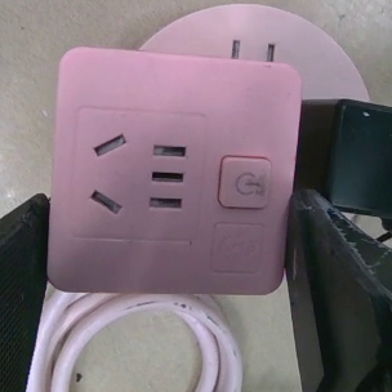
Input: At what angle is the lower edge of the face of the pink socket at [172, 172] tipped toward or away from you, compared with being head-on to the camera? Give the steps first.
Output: Normal (right, down, forward): (0.12, 0.23, -0.97)
Result: 11° away from me.
